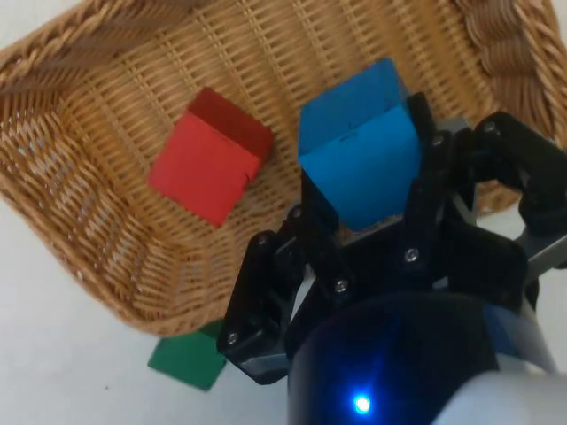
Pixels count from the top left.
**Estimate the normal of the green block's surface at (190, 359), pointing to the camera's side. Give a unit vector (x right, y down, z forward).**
(-0.08, 0.46, -0.88)

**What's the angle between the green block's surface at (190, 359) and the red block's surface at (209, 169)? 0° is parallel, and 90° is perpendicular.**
1°

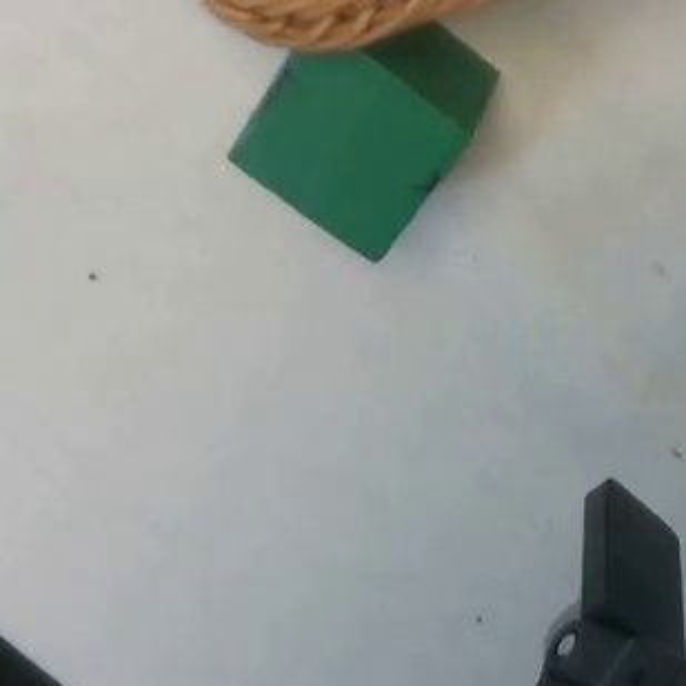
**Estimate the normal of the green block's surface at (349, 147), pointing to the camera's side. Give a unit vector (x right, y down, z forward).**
(-0.24, 0.50, -0.83)

